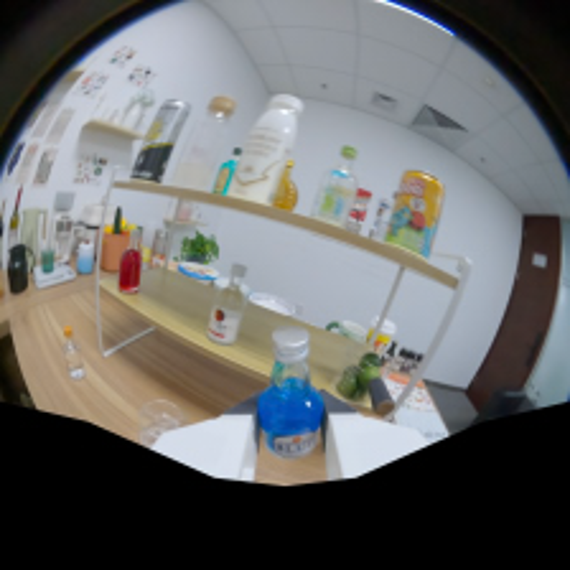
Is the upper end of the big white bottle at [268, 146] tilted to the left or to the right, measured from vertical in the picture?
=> Right.
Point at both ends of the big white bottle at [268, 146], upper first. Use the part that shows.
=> [290, 96] and [249, 200]
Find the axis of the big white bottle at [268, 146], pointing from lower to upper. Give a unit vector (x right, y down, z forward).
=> x=0.30, y=-0.94, z=-0.17
